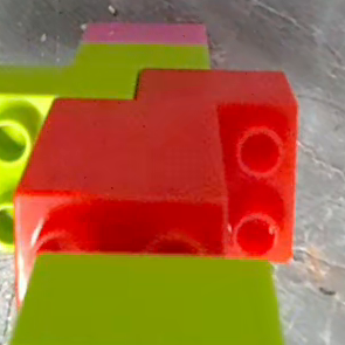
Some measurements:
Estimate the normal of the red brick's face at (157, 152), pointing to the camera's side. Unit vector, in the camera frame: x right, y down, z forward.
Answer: [0.06, -0.88, -0.47]
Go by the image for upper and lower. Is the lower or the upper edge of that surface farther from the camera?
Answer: the upper edge
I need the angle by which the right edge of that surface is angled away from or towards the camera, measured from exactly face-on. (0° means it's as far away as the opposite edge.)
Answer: away from the camera by 7 degrees
